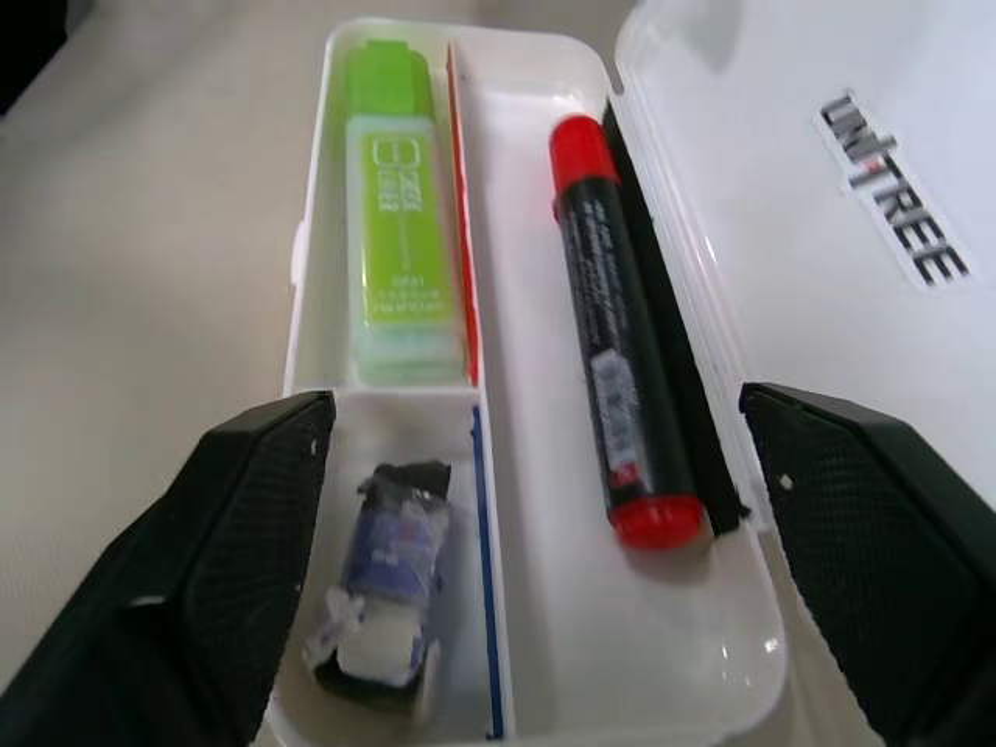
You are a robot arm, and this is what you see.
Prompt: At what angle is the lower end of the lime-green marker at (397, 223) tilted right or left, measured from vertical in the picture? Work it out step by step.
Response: Ends: lower (411, 385); upper (382, 40)
Result: right by 5°

